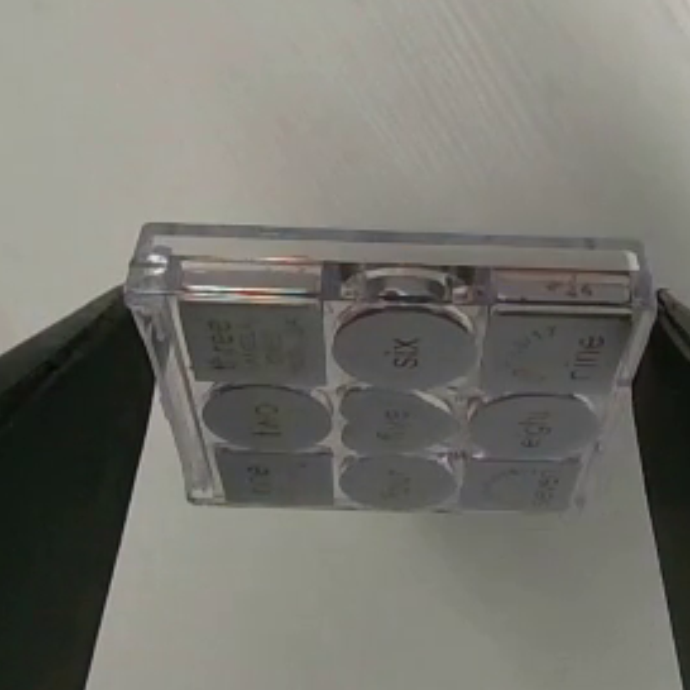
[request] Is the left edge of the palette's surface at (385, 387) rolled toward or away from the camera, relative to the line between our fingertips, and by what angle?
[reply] 0°.
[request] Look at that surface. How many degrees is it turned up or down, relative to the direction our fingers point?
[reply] 6° up.
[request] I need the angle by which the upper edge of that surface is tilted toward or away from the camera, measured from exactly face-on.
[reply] 56° toward.
